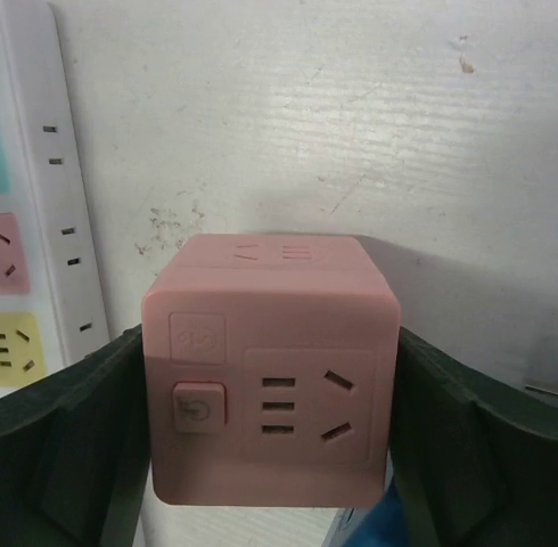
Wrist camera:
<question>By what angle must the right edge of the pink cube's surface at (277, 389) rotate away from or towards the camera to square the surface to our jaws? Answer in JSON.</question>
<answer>{"turn": "away", "degrees": 1}</answer>
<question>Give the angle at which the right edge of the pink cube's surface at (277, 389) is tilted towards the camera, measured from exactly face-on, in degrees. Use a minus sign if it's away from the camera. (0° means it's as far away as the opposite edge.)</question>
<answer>1</answer>
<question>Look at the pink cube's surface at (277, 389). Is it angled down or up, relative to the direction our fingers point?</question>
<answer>Up.</answer>
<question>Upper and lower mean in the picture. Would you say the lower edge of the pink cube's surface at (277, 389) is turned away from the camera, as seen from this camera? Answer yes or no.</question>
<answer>Yes.</answer>
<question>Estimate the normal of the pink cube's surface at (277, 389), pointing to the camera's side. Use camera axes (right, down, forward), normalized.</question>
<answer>[-0.01, 0.20, -0.98]</answer>
